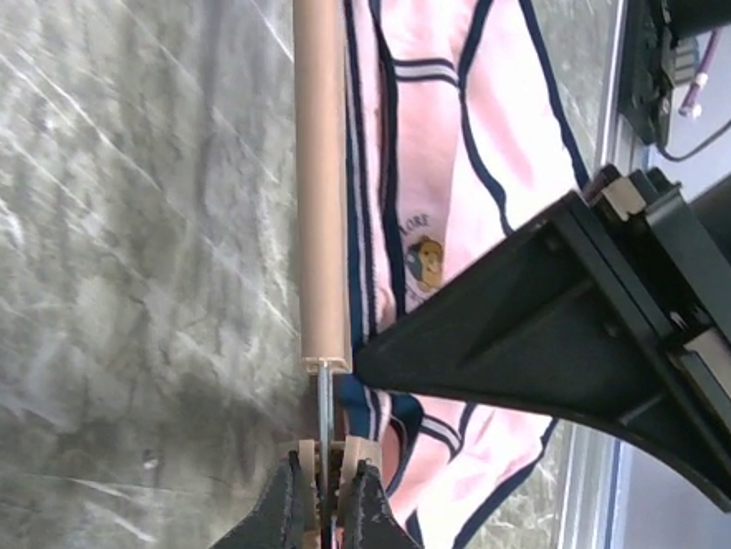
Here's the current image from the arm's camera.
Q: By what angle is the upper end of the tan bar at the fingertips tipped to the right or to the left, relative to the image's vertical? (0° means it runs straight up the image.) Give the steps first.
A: Ends: upper column 318, row 0; lower column 326, row 371
Result: 1 degree left
